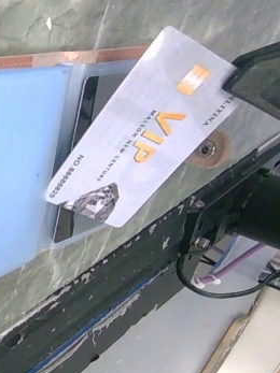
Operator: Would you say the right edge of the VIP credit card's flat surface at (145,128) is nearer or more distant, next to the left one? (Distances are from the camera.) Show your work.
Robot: Normal (right, down, forward): x=0.35, y=0.54, z=-0.76
Result: more distant
